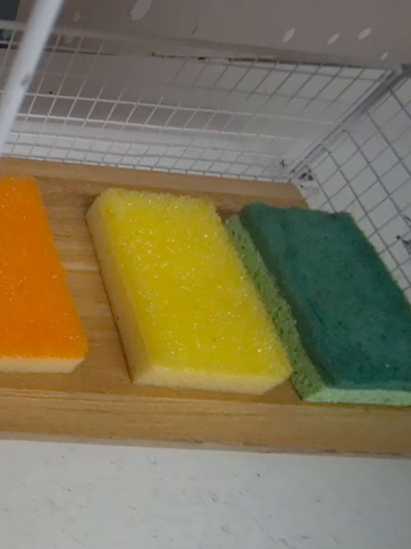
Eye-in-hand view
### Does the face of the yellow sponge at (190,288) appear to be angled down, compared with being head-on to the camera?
No.

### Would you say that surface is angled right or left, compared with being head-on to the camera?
Right.

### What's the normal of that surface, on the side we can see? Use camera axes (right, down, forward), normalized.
[0.55, -0.62, -0.56]

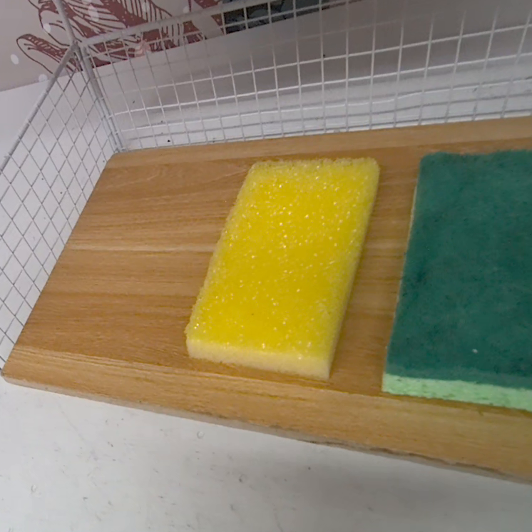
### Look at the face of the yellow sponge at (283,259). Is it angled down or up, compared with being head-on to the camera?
Up.

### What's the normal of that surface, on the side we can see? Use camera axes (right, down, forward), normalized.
[-0.13, -0.68, -0.72]

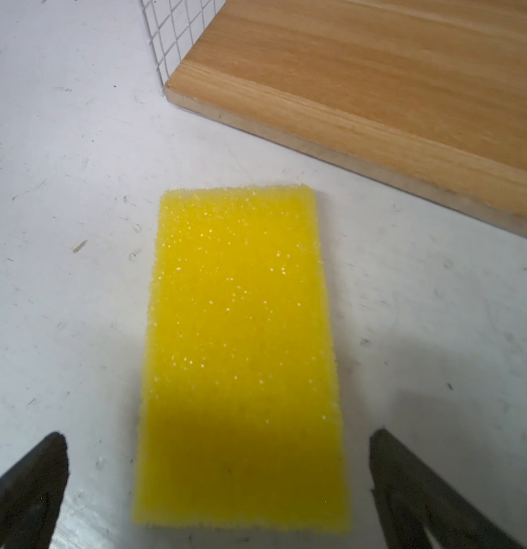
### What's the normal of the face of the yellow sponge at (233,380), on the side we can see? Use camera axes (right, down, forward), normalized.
[0.01, -0.30, -0.95]

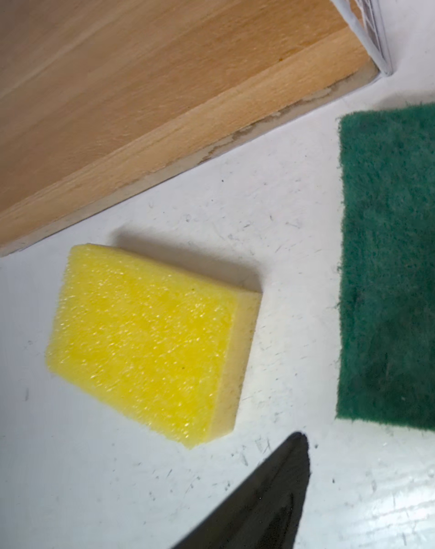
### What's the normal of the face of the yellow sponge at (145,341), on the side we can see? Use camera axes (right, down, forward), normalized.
[-0.76, -0.06, -0.64]

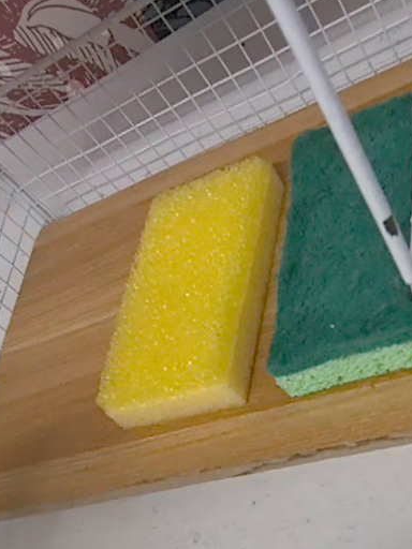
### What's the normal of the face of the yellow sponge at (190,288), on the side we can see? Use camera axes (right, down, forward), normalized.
[-0.58, -0.60, -0.56]

